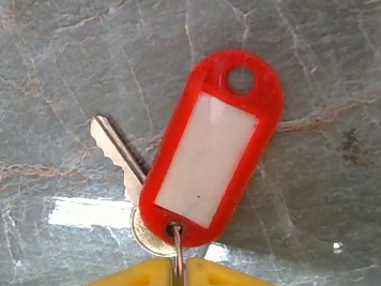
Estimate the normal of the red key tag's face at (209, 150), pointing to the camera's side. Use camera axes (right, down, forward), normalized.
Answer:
x=-0.17, y=0.23, z=-0.96
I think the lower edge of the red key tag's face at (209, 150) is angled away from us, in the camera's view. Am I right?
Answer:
Yes.
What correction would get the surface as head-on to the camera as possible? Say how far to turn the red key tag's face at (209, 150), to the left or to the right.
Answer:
Turn it 7° to the right.
